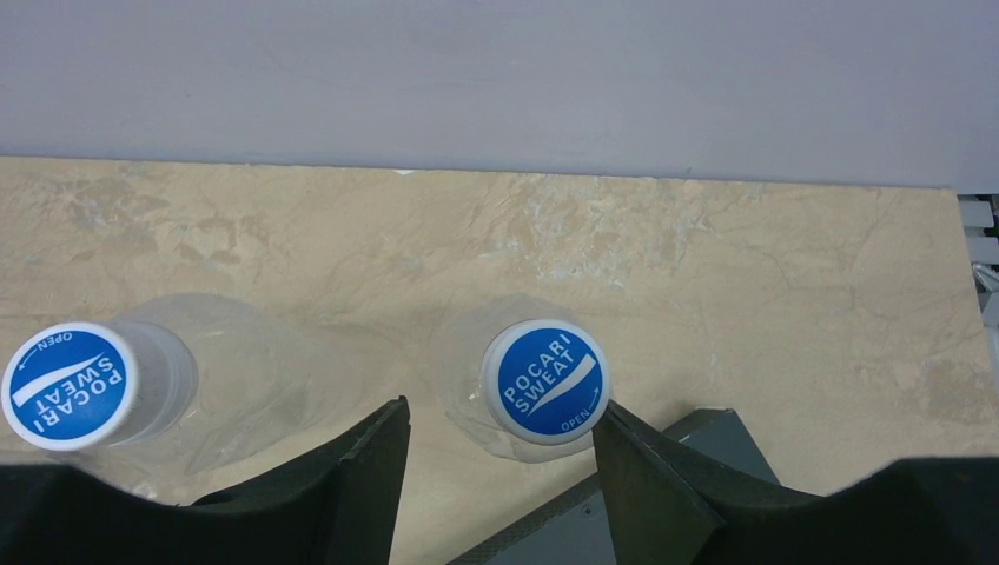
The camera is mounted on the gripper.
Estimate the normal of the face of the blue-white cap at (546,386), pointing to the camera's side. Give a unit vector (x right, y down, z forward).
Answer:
x=0.03, y=-0.13, z=-0.99
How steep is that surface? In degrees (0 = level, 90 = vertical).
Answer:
6°
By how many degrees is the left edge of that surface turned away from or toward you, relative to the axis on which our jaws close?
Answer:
2° toward
